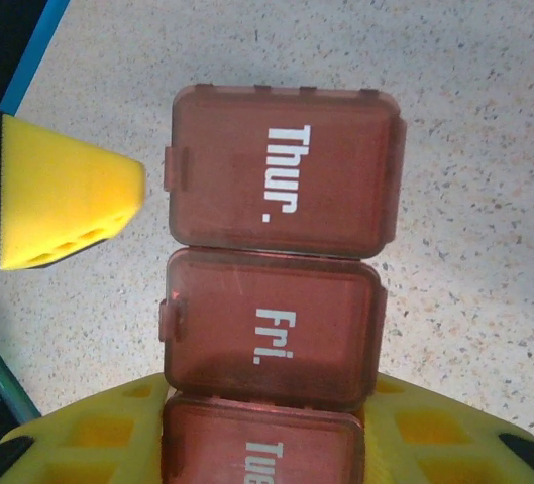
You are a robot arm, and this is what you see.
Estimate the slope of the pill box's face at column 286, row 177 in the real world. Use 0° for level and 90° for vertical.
29 degrees
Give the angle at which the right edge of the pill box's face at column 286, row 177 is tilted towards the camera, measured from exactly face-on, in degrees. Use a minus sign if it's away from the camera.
4
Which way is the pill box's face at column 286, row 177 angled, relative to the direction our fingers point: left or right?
Left
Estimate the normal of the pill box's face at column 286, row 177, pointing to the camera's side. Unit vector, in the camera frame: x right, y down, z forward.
(-0.12, 0.10, -0.99)
